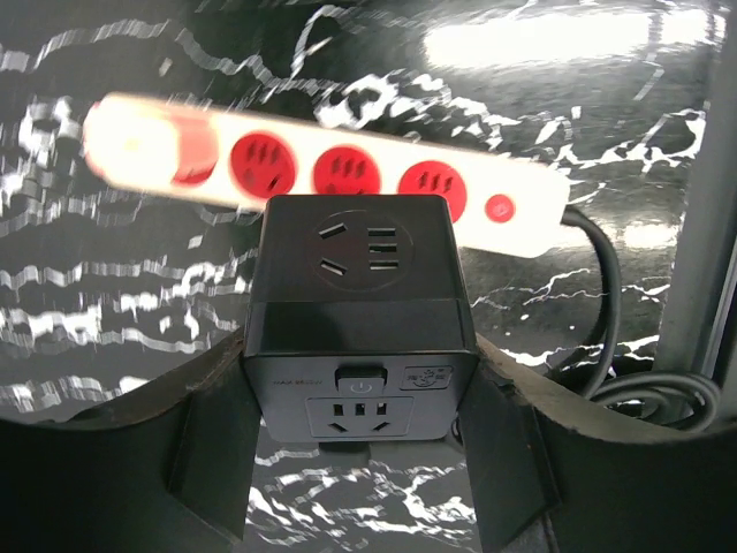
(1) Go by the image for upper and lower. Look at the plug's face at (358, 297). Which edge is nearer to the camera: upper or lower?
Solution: The lower edge.
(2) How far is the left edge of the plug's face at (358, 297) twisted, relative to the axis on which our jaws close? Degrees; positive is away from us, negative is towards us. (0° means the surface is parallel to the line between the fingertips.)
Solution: -1
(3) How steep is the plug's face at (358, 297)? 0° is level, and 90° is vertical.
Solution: 60 degrees.
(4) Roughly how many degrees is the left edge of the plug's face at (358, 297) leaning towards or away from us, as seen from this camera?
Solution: 0 degrees.
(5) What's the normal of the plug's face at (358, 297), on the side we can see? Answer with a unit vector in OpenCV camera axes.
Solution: (0.02, -0.62, -0.78)
